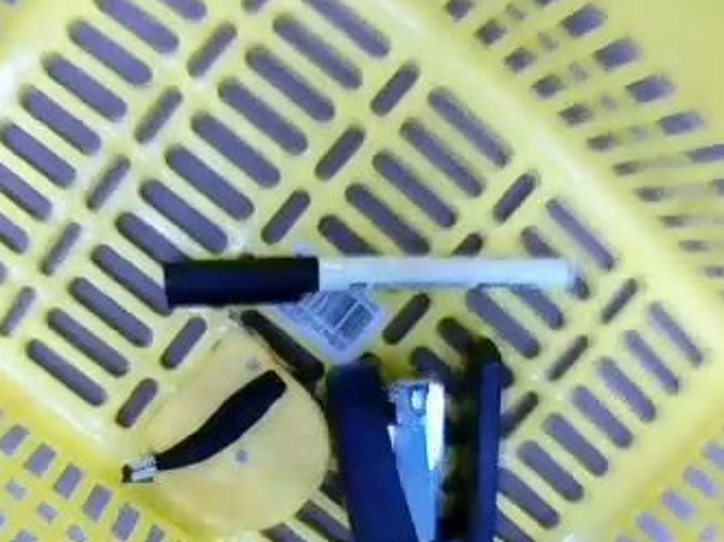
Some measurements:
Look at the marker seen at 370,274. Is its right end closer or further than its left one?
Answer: Further
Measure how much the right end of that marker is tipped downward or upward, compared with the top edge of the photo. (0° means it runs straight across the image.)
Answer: Upward by 2°
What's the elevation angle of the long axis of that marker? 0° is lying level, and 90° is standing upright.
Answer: 3°
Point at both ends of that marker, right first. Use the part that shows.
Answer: 576,271 and 165,285
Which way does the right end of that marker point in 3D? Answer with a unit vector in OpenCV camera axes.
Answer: (0.99, -0.04, 0.13)
